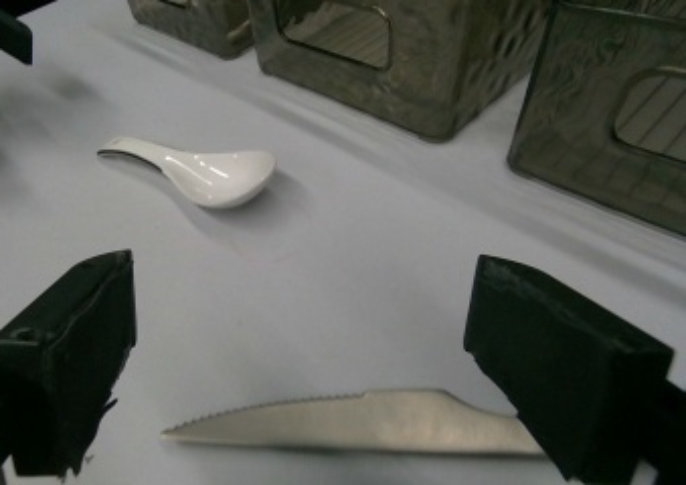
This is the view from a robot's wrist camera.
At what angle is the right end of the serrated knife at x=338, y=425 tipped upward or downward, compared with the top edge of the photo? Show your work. Ends: right x=537, y=422; left x=163, y=427
Result: upward by 1°
